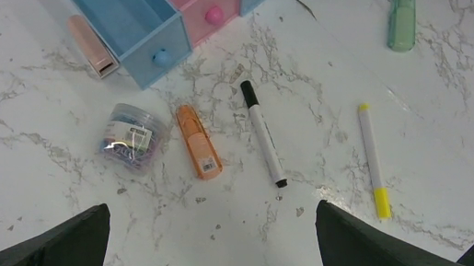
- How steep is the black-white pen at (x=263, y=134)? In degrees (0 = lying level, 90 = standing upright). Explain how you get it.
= Ends: upper (x=244, y=81); lower (x=281, y=187)
Axis, lower to upper (right, down, forward): (-0.31, -0.91, 0.28)
Up: (0.01, -0.29, -0.96)
Result: 0 deg
